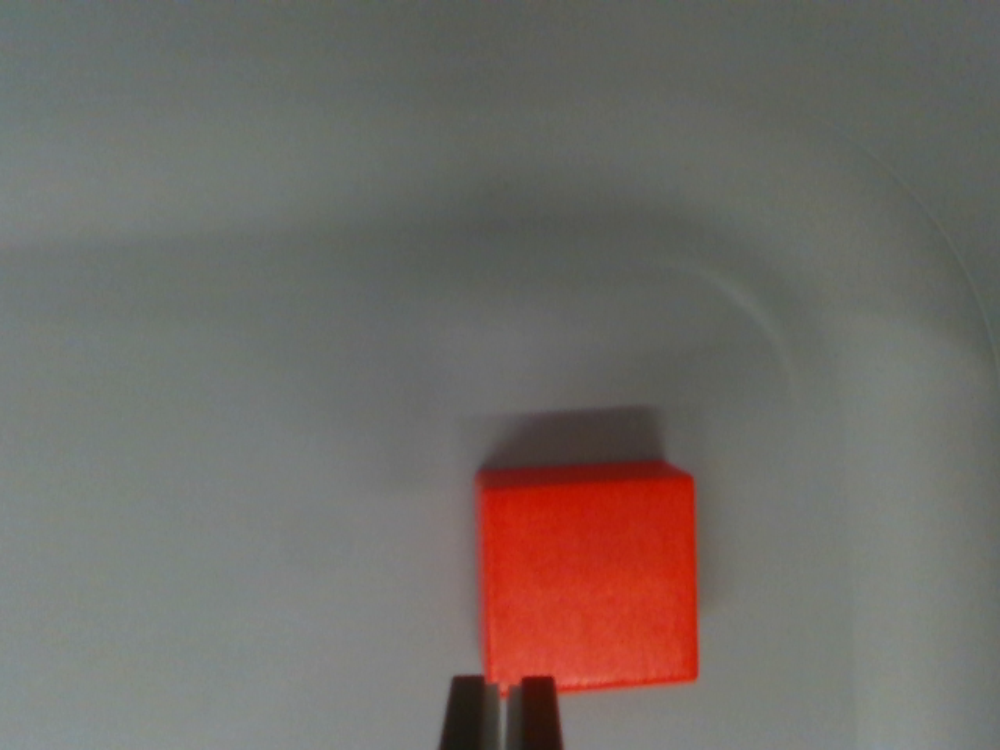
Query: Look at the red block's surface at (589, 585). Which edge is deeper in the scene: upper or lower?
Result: Lower.
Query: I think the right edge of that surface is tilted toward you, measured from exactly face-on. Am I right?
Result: Nope.
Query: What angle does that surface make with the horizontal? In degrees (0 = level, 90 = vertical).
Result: 1 degree.
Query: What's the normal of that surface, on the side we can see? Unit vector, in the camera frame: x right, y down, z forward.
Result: [0.09, 0.07, -0.99]
